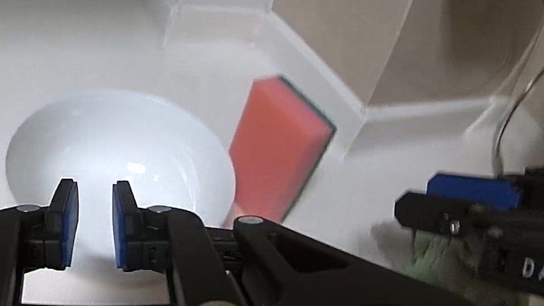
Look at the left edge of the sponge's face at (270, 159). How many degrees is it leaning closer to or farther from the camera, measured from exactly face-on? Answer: Farther by 39 degrees.
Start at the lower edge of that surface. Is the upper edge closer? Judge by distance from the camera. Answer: Yes.
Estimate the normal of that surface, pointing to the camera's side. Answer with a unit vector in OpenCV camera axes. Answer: [-0.62, 0.16, -0.77]
